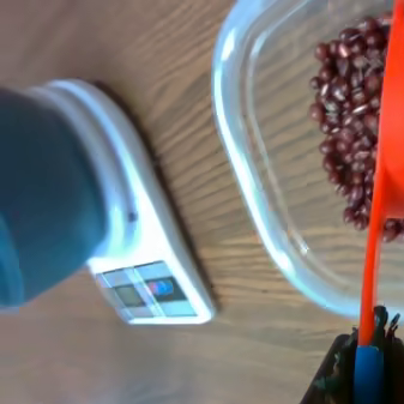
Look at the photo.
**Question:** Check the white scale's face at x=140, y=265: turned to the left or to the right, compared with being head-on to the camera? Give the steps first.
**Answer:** Normal (right, down, forward): (-0.74, 0.41, -0.54)
Result: to the left

